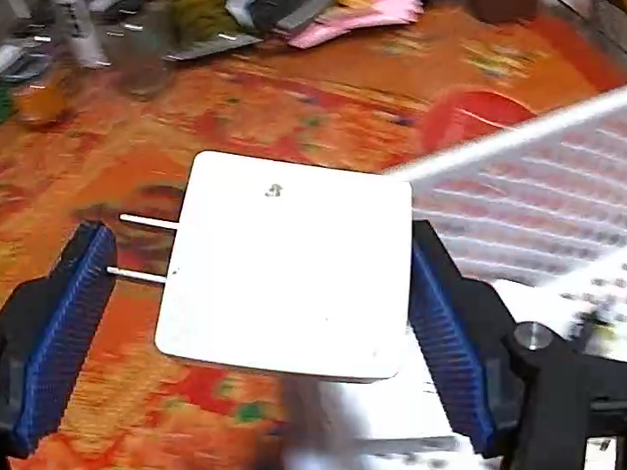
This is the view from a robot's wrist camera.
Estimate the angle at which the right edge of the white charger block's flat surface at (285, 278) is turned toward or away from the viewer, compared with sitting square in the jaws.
toward by 3 deg

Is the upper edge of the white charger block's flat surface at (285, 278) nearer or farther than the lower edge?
farther

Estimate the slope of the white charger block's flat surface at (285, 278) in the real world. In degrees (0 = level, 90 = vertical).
24 deg

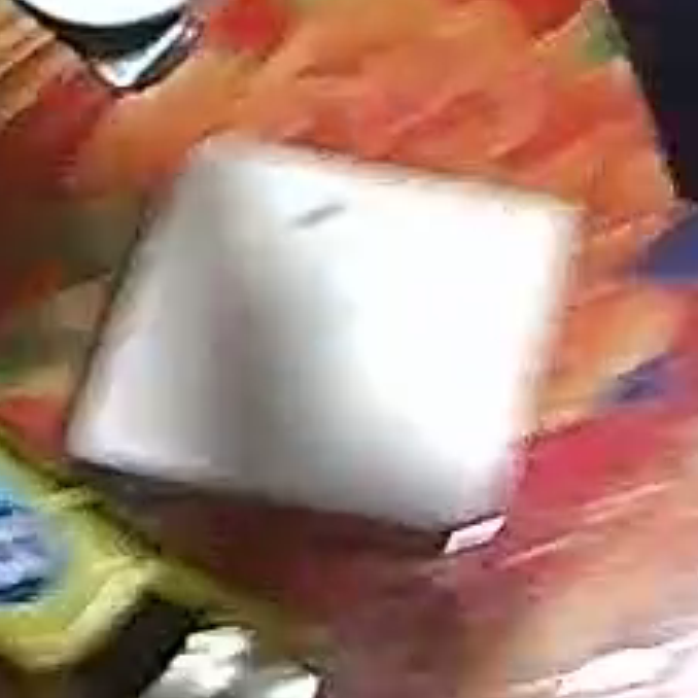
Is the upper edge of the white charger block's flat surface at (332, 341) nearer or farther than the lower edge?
farther

